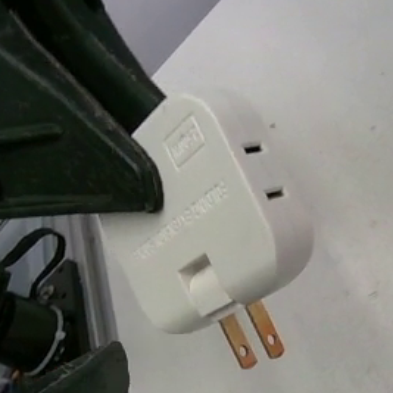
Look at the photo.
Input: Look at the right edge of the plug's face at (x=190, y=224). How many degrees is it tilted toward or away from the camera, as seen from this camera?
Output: Toward by 46°
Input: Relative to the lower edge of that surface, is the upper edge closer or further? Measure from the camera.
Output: Closer
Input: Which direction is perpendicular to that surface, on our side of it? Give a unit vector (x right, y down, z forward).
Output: [-0.70, 0.17, -0.69]
